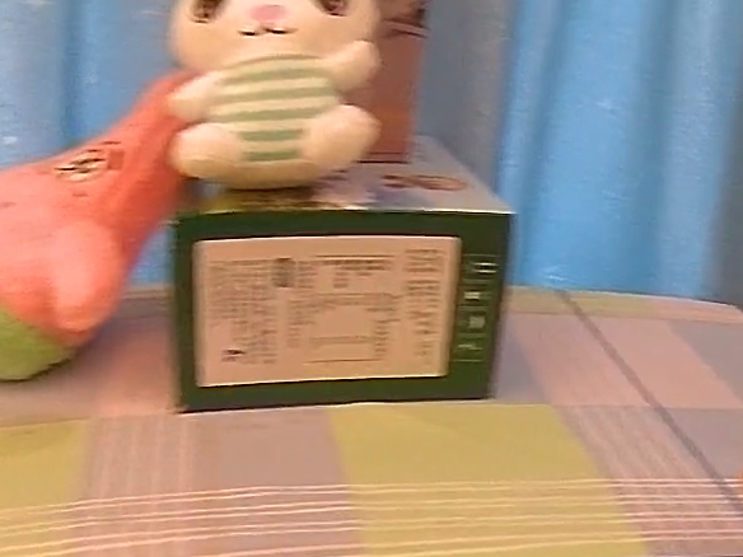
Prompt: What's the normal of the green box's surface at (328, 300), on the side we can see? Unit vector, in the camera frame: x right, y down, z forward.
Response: [0.13, 0.28, -0.95]

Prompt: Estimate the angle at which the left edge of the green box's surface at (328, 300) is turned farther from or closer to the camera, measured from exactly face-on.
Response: closer to the camera by 6 degrees

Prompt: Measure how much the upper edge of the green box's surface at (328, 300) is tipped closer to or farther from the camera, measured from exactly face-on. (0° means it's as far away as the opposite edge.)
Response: closer to the camera by 18 degrees

